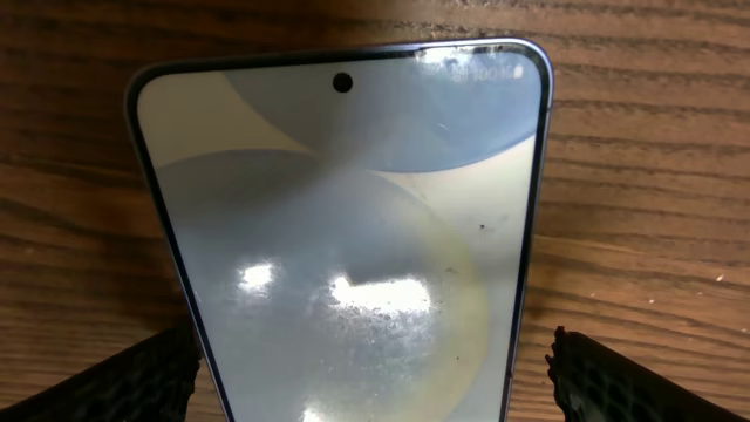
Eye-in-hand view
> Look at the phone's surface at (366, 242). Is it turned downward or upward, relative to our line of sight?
Down.
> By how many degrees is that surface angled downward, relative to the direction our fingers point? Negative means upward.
0
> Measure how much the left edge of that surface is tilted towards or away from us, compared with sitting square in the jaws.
4 degrees towards.
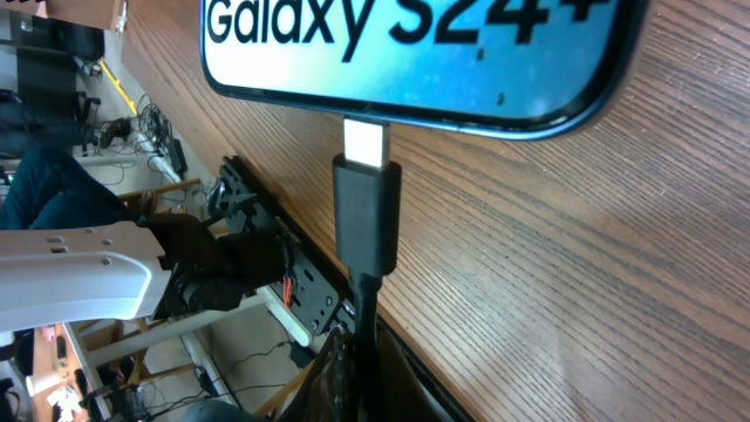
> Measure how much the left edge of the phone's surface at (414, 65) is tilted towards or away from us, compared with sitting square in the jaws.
37 degrees away.
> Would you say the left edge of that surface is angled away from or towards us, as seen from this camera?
Away.
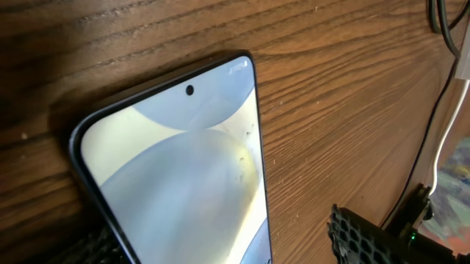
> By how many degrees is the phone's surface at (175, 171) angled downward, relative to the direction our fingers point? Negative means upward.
-7
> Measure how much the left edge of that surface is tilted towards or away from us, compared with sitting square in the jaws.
44 degrees towards.
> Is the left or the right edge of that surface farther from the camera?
Right.
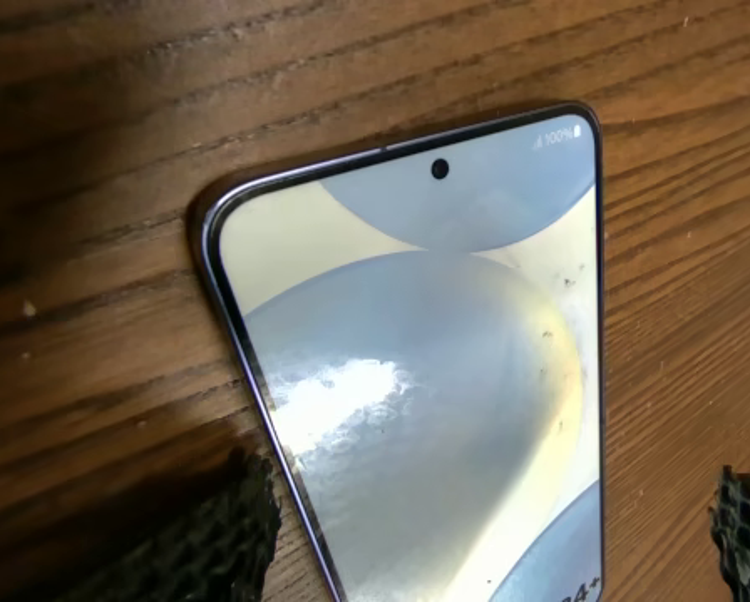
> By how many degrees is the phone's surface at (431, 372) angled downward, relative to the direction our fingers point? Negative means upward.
-2
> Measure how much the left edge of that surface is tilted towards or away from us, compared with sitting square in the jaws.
38 degrees towards.
